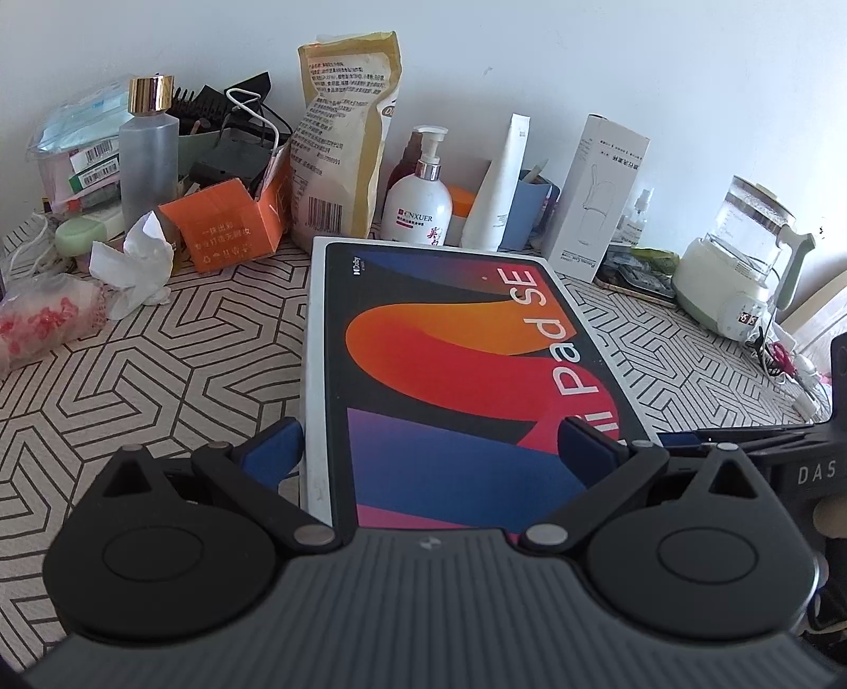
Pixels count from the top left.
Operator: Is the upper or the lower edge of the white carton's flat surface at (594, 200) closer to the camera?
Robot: The upper edge
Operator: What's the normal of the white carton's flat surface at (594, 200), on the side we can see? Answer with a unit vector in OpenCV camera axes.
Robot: (-0.16, 0.59, -0.79)
